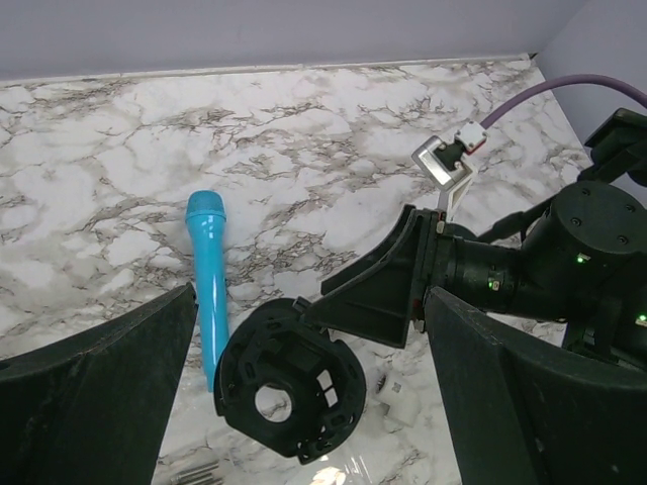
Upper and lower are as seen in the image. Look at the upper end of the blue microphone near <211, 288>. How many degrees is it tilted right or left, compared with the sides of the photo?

3° left

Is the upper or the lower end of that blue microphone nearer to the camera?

The lower end

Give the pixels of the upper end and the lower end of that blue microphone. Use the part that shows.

<207, 190> and <216, 391>

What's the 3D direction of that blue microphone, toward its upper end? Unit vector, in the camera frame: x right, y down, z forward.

(-0.11, -0.96, 0.25)

